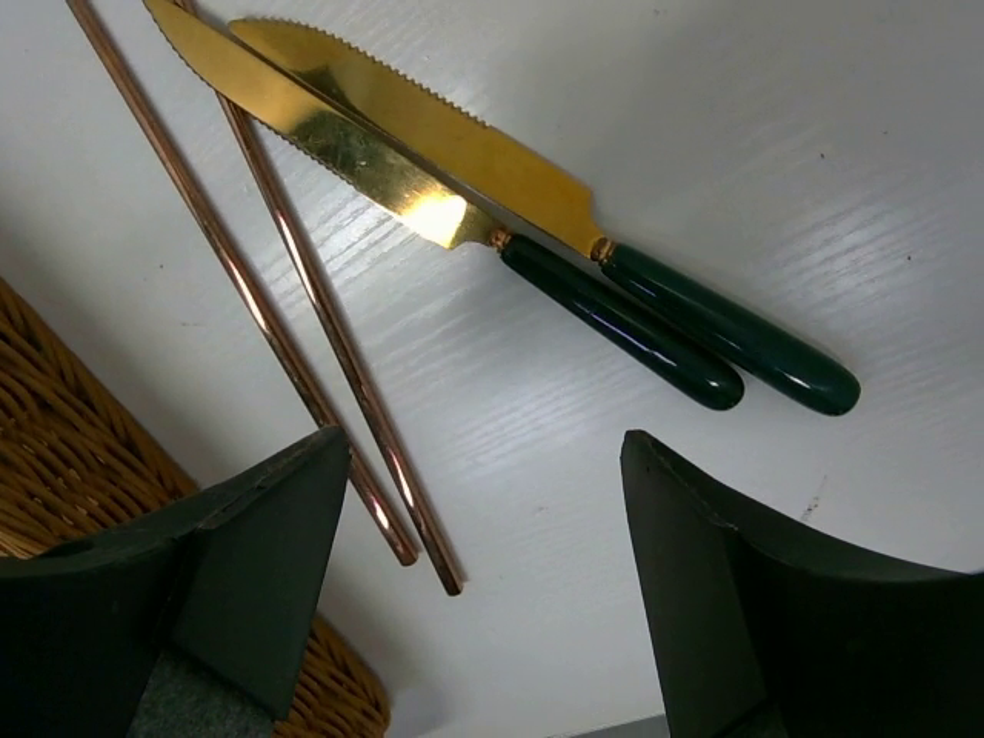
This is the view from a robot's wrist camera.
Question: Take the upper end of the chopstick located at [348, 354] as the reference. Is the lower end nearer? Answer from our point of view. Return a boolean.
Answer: false

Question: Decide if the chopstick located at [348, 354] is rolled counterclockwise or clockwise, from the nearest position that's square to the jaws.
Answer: counterclockwise

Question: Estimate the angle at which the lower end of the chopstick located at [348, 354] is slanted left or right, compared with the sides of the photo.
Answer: 25 degrees right

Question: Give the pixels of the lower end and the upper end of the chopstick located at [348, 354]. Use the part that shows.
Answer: [459, 593] and [227, 91]

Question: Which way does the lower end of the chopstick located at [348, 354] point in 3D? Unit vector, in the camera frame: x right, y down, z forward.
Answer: [0.31, 0.87, 0.39]

